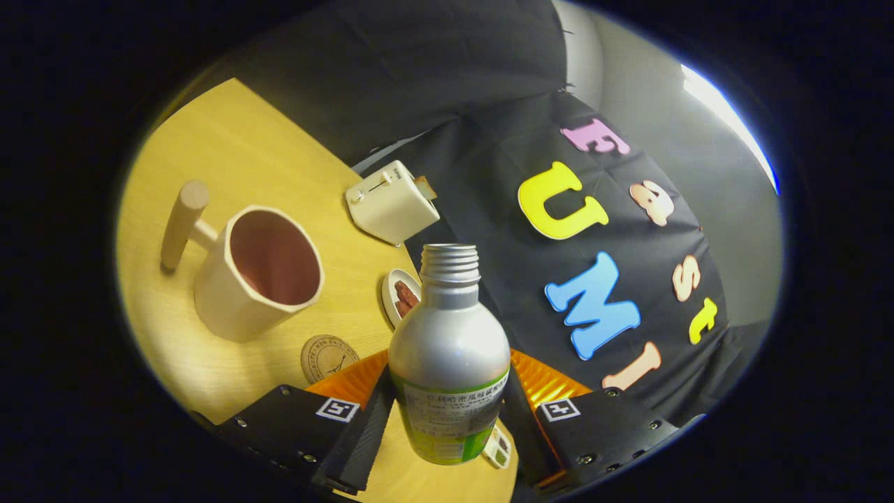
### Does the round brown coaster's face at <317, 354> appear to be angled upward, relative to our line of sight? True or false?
True.

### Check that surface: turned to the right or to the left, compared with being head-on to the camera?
Right.

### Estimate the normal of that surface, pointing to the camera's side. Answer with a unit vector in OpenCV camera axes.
x=0.79, y=-0.58, z=-0.20

